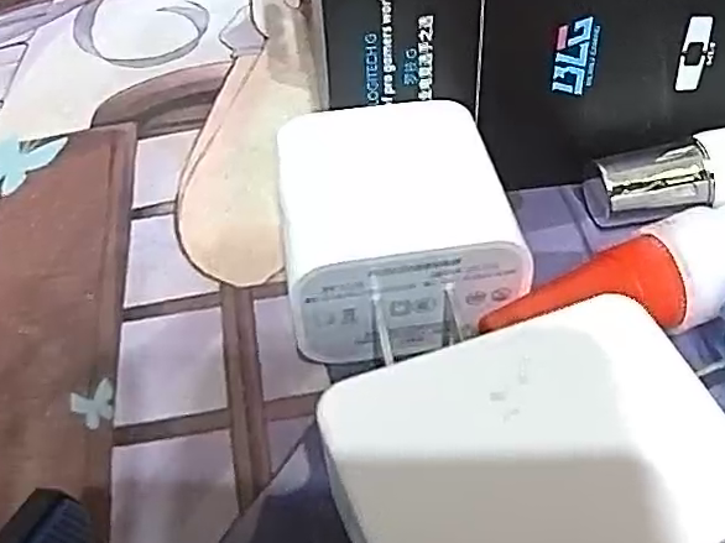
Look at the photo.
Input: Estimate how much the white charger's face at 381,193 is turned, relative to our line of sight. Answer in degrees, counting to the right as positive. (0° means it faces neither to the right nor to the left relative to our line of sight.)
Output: -2
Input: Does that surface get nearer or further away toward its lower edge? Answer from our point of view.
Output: nearer
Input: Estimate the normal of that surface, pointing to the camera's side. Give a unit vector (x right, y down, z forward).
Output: x=-0.04, y=-0.67, z=-0.74
